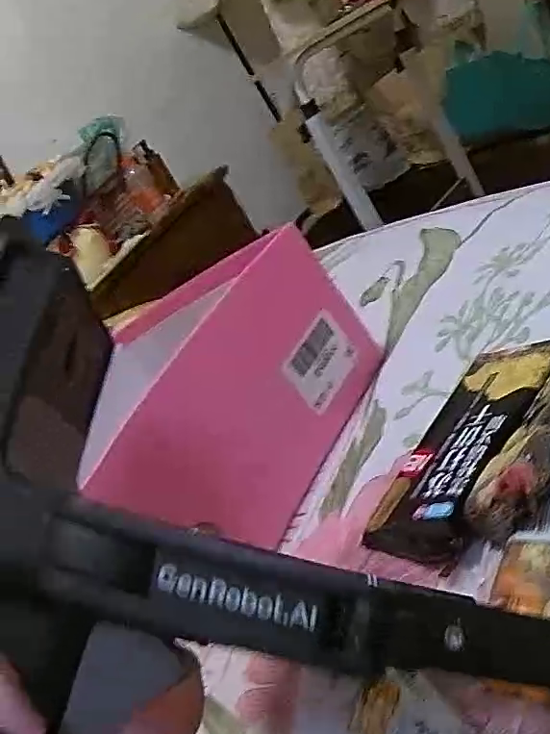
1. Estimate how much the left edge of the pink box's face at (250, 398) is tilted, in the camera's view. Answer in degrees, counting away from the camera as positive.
-33
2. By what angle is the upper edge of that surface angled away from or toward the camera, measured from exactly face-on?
10° away
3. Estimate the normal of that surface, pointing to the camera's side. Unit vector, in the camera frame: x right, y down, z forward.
x=0.57, y=-0.17, z=-0.80
